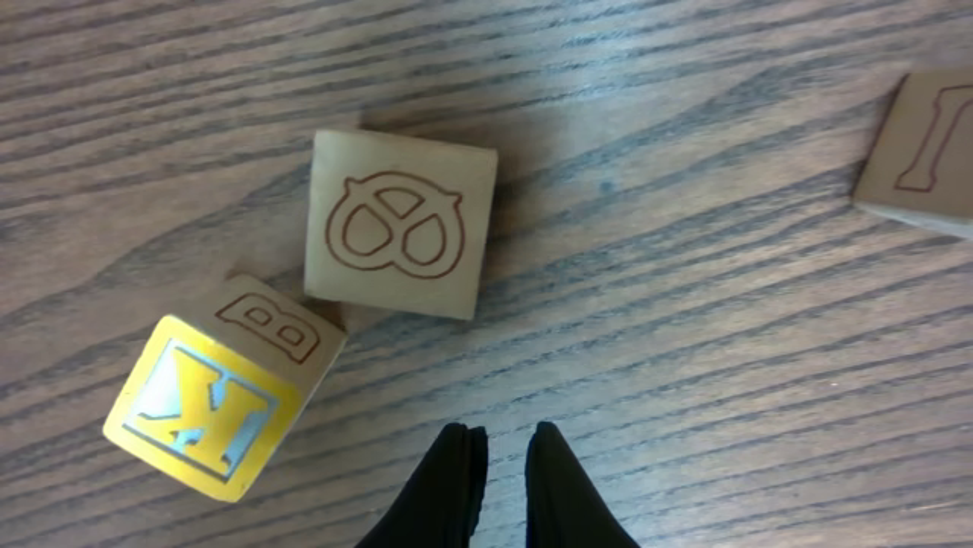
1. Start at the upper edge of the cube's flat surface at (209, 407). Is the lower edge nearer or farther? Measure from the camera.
Farther
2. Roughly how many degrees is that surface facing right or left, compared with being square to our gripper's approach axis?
0 degrees
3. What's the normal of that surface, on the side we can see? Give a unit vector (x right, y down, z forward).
x=-0.01, y=0.22, z=-0.98
